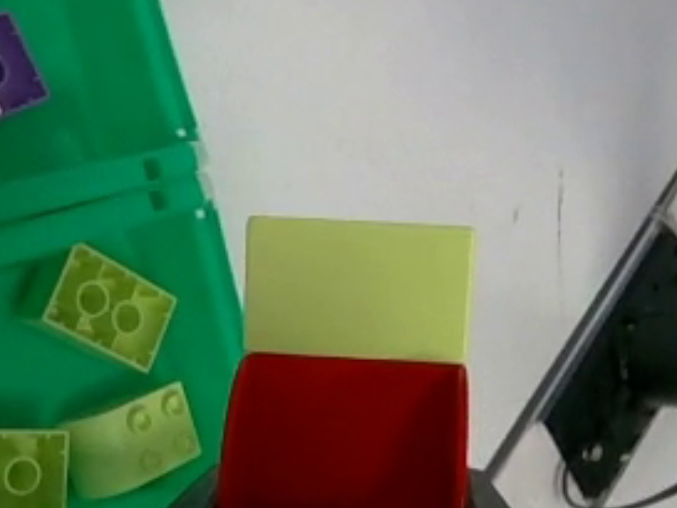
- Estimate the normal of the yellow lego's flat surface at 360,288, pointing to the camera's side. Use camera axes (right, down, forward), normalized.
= x=-0.09, y=-0.04, z=-1.00
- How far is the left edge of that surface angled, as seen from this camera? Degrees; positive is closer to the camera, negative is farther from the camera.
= -4
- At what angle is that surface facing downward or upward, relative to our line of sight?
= 0°
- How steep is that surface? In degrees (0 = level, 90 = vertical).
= 48°
